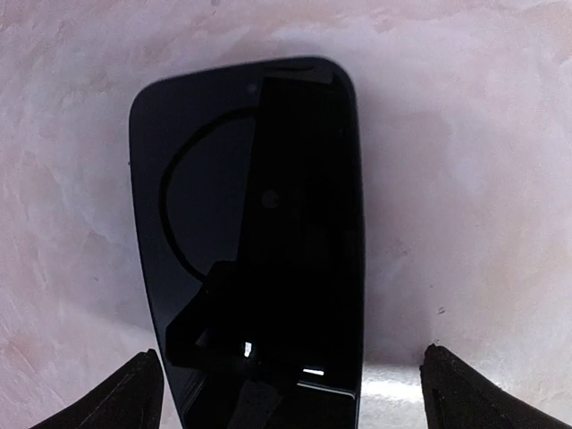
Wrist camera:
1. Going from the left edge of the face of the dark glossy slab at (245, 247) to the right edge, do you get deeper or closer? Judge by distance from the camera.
closer
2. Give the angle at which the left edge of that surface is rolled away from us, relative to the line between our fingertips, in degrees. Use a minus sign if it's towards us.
7
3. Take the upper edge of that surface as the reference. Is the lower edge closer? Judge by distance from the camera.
no
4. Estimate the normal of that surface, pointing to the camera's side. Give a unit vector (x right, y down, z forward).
[-0.14, 0.12, -0.98]
